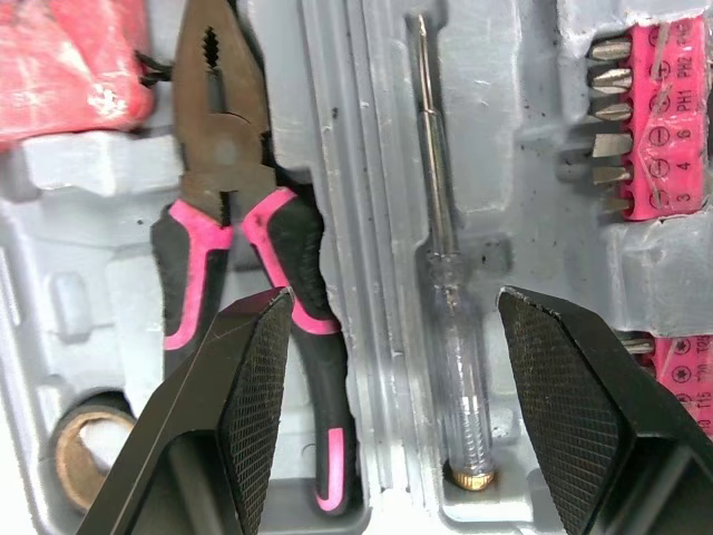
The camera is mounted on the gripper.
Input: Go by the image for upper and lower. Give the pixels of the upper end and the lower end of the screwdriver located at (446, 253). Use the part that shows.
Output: (416, 15) and (474, 490)
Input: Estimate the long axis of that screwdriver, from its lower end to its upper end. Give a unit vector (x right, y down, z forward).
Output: x=-0.15, y=-0.98, z=-0.13
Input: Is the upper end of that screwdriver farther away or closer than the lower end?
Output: Closer.
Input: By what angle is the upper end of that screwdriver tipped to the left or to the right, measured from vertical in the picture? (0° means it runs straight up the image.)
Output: To the left by 7 degrees.
